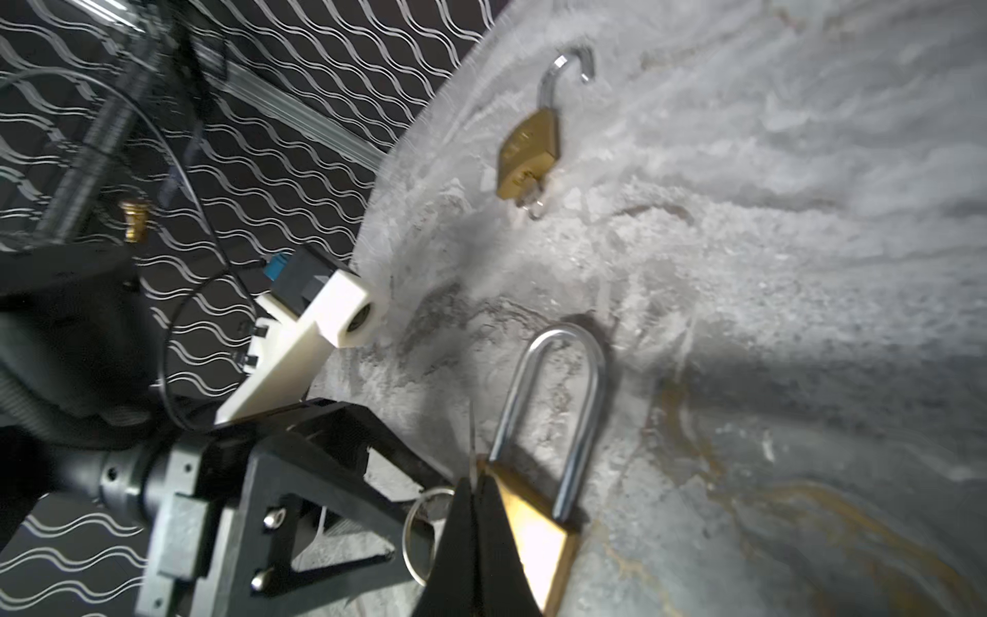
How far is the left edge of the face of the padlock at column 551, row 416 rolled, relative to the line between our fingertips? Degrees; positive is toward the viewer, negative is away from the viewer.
-53
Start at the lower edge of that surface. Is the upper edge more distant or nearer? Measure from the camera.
More distant.
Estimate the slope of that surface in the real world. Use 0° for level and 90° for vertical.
0 deg.
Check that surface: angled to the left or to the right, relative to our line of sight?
Left.
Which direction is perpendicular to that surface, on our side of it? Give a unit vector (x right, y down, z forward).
[-0.77, -0.30, -0.56]
